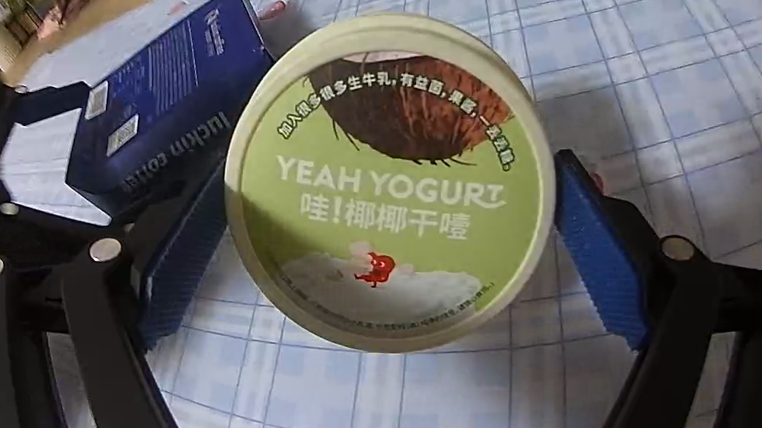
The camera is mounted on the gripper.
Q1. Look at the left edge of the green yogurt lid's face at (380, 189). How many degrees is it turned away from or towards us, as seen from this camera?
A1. 4 degrees away.

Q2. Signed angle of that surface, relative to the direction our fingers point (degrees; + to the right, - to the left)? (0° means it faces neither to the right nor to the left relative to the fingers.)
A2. -2

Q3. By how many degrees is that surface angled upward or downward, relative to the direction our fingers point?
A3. 18 degrees up.

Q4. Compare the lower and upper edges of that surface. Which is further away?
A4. Lower.

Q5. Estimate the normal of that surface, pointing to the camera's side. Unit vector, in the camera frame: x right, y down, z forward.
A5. (-0.06, 0.33, -0.94)

